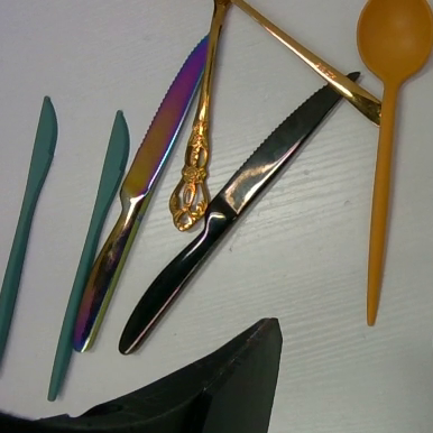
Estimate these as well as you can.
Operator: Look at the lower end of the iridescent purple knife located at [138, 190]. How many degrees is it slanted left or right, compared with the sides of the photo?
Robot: left by 23°
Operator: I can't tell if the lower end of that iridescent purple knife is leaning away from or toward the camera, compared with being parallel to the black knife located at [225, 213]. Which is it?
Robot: toward the camera
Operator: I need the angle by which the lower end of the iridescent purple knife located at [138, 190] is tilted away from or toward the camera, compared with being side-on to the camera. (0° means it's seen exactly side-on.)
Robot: away from the camera by 8°
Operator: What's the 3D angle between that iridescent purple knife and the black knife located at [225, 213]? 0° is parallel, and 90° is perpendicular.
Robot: 16°
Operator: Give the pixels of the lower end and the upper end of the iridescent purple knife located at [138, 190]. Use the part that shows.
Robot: [73, 349] and [204, 34]
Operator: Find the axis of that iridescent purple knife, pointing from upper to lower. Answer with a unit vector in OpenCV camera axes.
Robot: x=-0.39, y=0.91, z=0.11
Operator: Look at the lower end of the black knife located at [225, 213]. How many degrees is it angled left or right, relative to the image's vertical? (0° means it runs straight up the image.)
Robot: left by 39°
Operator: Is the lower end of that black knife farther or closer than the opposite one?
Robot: farther
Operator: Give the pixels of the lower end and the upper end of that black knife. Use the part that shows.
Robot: [117, 349] and [329, 85]
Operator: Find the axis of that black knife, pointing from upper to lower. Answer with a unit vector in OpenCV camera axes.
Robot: x=-0.60, y=0.77, z=0.24
